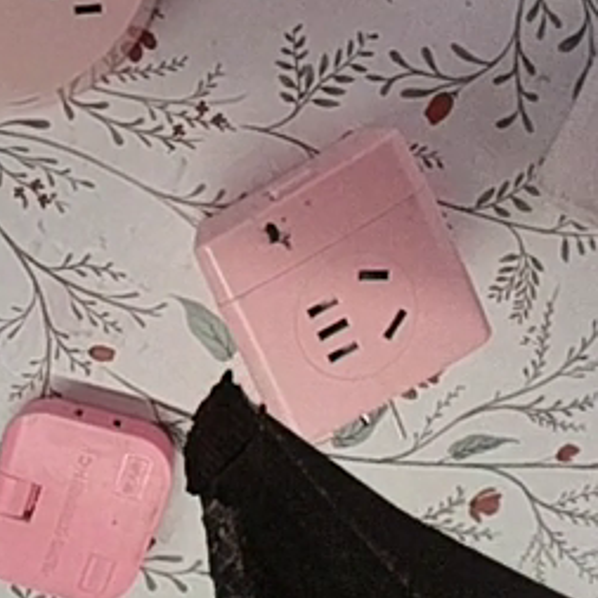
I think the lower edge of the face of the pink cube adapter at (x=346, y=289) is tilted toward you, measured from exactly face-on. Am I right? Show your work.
Normal (right, down, forward): (0.10, 0.19, -0.98)
Result: No
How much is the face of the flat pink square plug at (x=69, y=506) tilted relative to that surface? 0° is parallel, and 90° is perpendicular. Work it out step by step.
Normal (right, down, forward): (0.09, 0.19, -0.98)
Other normal: (0.10, 0.19, -0.98)
Result: 1°
